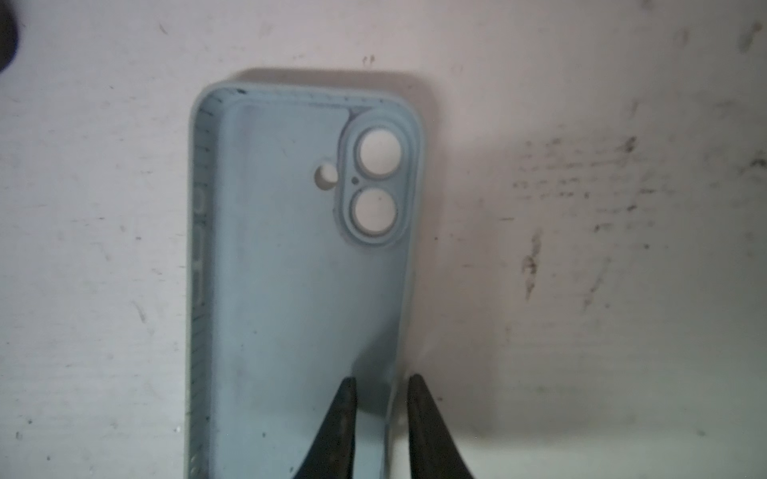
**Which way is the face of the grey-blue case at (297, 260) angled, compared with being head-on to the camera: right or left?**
Left.

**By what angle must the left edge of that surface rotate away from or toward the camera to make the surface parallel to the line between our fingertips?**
Turn it 5 degrees toward the camera.

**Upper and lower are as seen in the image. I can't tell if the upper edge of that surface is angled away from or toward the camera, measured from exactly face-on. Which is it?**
Toward.

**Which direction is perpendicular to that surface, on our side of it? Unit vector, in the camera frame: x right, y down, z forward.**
x=-0.07, y=0.12, z=-0.99

